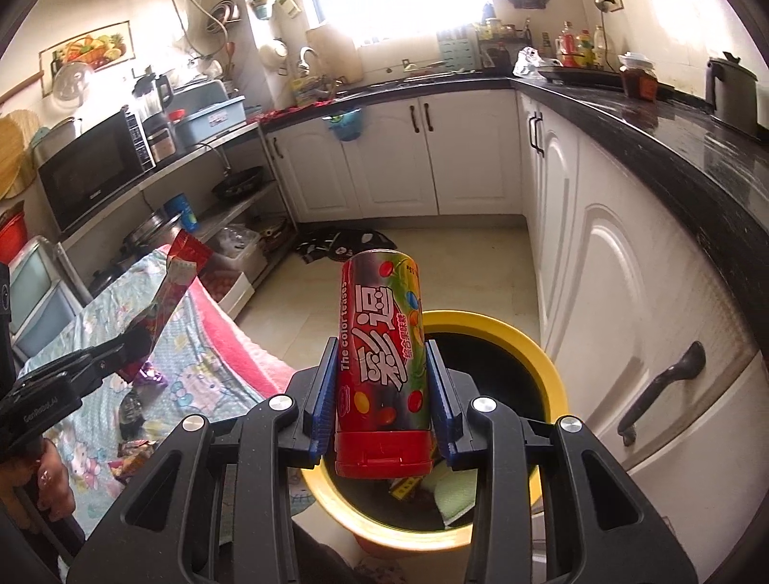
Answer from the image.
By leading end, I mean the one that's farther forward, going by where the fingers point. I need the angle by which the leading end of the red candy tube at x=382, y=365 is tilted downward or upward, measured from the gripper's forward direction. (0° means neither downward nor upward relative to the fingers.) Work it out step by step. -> Ends: upper x=378, y=250; lower x=386, y=478
Axis, lower to upper (right, down, forward): x=-0.04, y=-0.88, z=0.46
Fingers: x=-0.01, y=-0.31, z=0.95
Result: Upward by 44°
